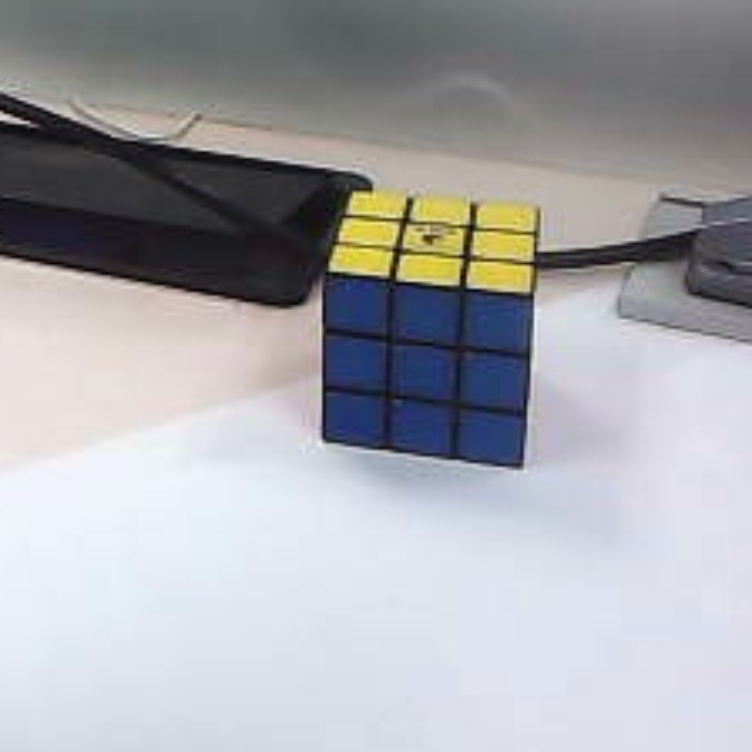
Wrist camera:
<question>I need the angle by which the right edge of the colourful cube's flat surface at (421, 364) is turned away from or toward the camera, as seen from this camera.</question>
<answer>7 deg toward the camera</answer>
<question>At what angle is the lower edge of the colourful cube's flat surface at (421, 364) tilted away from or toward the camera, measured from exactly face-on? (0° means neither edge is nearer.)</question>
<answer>30 deg away from the camera</answer>
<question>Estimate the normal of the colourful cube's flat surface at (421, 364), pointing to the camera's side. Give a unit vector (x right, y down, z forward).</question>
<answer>(-0.13, 0.50, -0.85)</answer>
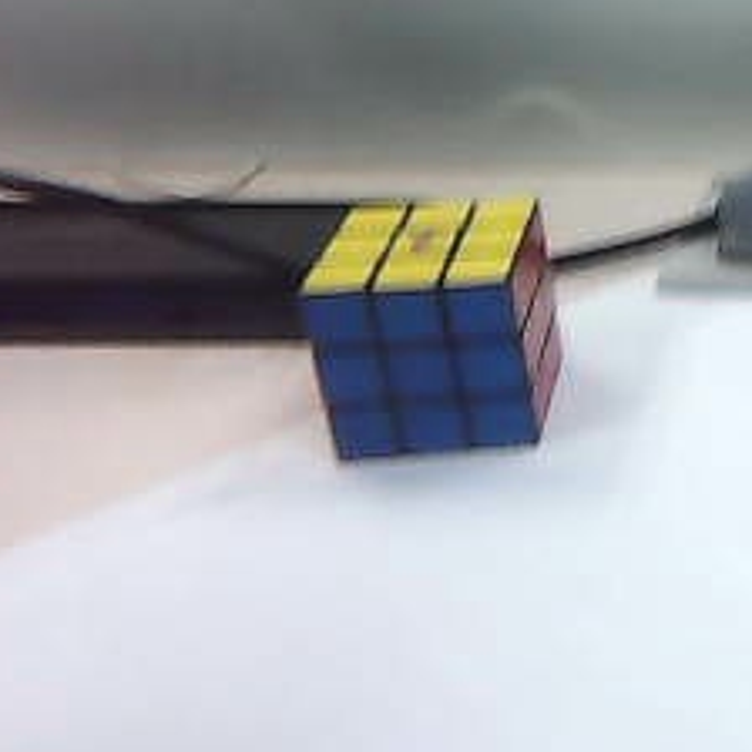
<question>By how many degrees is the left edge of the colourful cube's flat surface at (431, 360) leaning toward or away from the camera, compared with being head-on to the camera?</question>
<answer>13 deg away from the camera</answer>
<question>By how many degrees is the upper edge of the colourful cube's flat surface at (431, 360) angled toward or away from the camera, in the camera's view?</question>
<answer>29 deg toward the camera</answer>
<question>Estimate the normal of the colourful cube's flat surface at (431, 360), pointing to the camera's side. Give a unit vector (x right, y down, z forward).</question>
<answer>(-0.22, 0.49, -0.84)</answer>
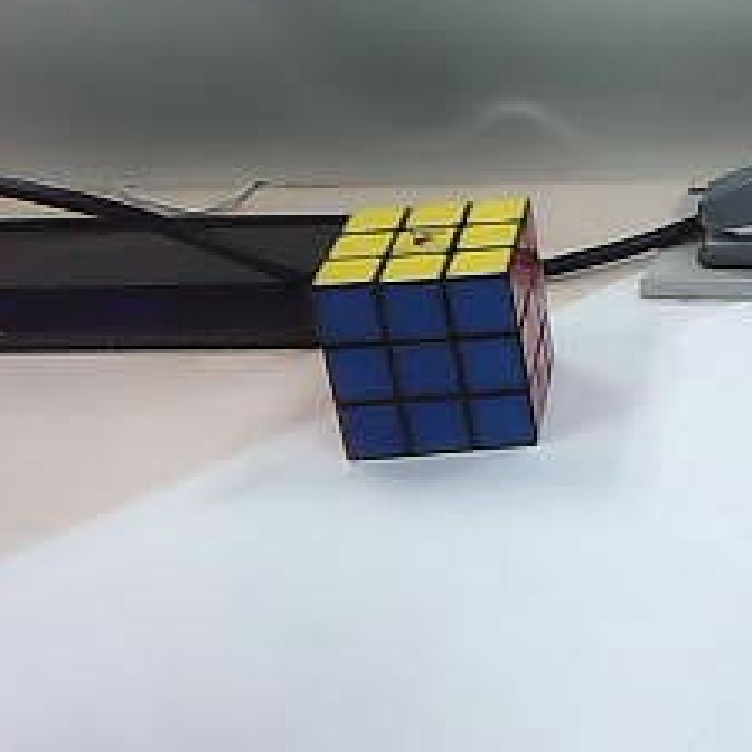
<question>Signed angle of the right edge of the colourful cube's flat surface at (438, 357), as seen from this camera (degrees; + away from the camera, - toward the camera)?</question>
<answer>-10</answer>
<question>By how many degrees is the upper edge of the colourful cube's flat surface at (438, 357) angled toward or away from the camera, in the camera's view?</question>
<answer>28 deg toward the camera</answer>
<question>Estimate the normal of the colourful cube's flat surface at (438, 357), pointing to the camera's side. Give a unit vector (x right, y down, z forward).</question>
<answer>(-0.19, 0.47, -0.86)</answer>
